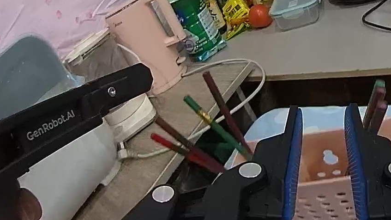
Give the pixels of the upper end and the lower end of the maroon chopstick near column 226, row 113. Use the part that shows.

column 205, row 71 and column 249, row 153

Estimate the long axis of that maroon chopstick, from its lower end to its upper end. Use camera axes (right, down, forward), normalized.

[-0.46, -0.82, -0.35]

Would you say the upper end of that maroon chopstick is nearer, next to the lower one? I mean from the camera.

yes

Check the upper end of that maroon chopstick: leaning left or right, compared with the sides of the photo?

left

